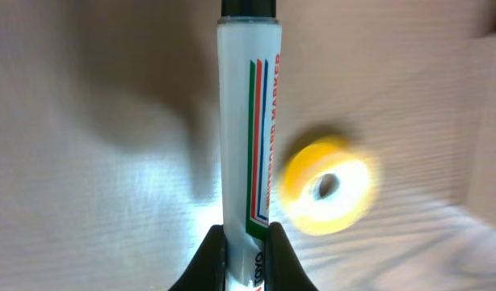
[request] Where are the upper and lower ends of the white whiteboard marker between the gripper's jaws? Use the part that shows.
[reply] <250, 0> and <245, 290>
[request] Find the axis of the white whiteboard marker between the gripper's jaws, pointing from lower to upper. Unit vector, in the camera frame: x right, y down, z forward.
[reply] [0.01, -0.95, -0.31]
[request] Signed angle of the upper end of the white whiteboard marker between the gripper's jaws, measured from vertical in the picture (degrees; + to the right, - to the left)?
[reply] 1
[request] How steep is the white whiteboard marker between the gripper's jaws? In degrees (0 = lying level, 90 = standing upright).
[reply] 1 degree
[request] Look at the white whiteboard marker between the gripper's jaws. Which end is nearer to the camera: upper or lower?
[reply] the upper end
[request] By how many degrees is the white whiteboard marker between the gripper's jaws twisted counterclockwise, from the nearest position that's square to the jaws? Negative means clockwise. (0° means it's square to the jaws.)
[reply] 0
